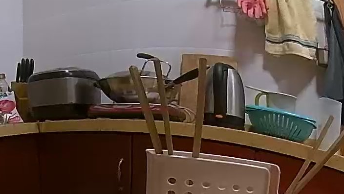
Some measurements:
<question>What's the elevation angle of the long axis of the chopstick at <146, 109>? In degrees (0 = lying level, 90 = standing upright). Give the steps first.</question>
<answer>Ends: upper <131, 65>; lower <159, 154>
Axis, lower to upper (right, down, forward): (-0.21, -0.94, -0.28)
Up: (0.05, -0.99, 0.10)
Result: 64°</answer>
